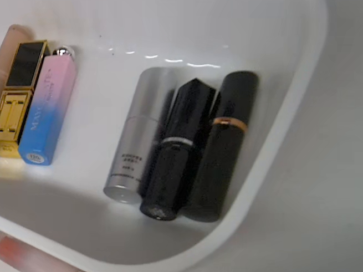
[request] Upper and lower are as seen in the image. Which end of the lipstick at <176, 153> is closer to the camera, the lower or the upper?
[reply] Lower
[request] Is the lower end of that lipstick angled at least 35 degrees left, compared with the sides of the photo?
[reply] No
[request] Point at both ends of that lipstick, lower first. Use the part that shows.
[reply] <157, 219> and <198, 79>
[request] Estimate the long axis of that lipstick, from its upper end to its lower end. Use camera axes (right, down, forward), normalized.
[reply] [-0.20, 0.86, -0.47]
